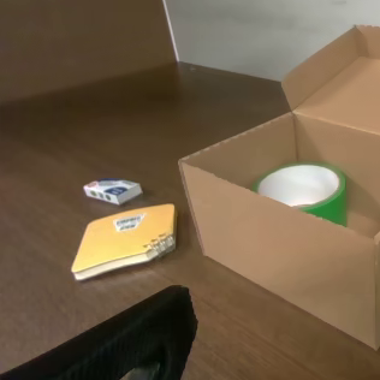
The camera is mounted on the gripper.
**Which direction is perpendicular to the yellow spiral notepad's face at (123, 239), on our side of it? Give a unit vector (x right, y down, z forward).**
(-0.25, -0.84, -0.48)

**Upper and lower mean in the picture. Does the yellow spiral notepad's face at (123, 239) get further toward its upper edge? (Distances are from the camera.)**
yes

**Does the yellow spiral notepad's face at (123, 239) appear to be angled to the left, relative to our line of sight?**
yes

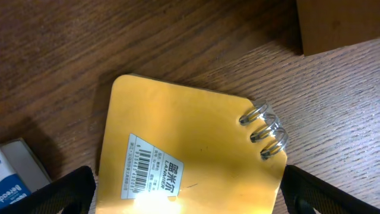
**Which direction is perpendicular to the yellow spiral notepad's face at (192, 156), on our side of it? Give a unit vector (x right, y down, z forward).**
(-0.06, 0.08, -1.00)

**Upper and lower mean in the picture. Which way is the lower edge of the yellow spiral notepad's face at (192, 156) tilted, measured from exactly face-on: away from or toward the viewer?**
away

